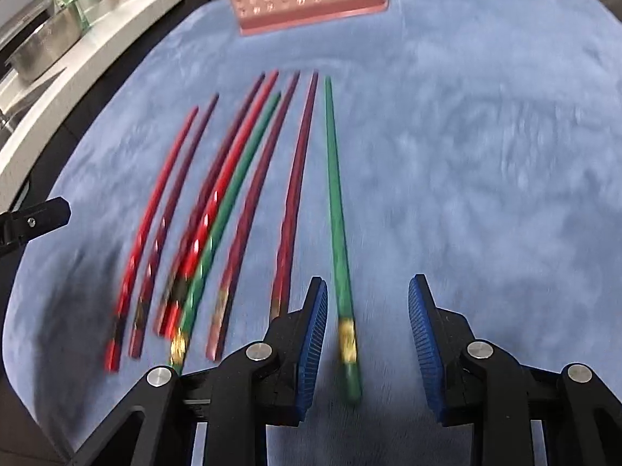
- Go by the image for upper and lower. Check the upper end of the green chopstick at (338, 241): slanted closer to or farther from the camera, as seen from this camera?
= Farther
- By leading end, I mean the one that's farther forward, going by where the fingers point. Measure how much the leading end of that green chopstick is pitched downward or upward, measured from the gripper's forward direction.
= 40° up
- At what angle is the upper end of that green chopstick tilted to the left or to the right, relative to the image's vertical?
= 5° left
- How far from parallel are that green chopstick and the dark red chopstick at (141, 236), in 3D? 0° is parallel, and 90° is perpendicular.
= 6°
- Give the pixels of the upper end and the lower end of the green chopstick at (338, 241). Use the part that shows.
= (328, 77) and (354, 403)
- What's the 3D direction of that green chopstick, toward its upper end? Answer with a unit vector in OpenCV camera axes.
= [-0.02, -0.86, 0.51]
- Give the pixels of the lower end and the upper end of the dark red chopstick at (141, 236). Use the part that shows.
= (111, 371) and (195, 106)
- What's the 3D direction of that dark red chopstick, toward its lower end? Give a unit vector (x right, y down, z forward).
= [-0.08, 0.87, -0.49]
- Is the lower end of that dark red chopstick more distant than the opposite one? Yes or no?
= No
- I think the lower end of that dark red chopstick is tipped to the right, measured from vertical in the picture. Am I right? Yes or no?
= No
